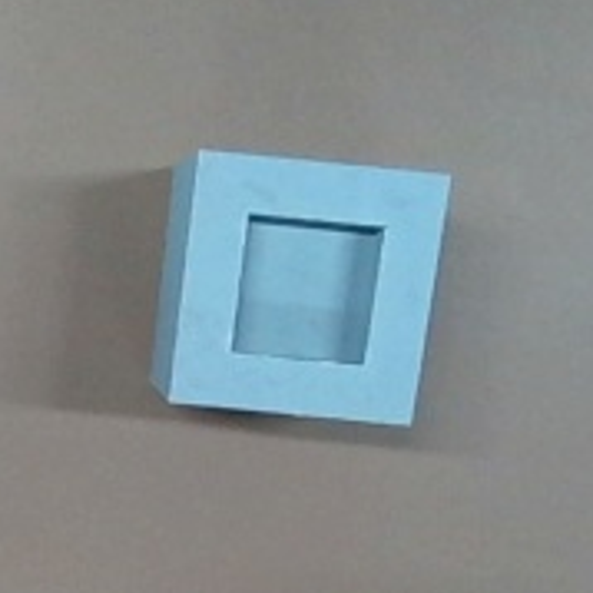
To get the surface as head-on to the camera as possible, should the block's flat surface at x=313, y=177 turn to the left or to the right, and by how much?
Turn it left by 12 deg
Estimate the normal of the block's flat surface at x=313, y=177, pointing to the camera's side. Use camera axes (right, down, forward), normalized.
[0.20, 0.03, -0.98]
